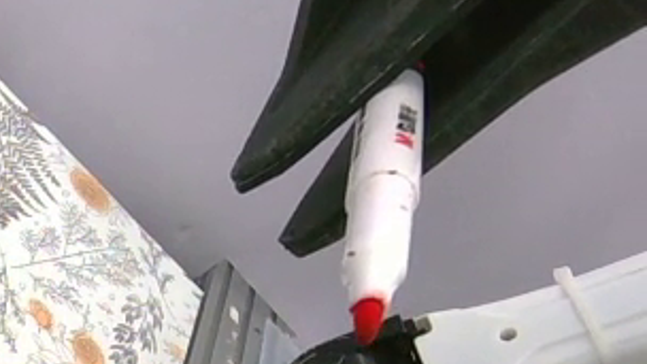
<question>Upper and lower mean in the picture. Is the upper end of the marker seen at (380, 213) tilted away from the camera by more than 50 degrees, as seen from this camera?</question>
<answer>Yes.</answer>
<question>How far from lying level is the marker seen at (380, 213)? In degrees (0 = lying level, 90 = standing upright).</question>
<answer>8 degrees.</answer>
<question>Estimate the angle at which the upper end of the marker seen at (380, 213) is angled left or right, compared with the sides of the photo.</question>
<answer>6 degrees right.</answer>
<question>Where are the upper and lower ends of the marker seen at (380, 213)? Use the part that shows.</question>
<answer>(396, 72) and (365, 343)</answer>
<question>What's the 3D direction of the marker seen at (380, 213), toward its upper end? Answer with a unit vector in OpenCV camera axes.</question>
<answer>x=0.06, y=-0.48, z=0.87</answer>
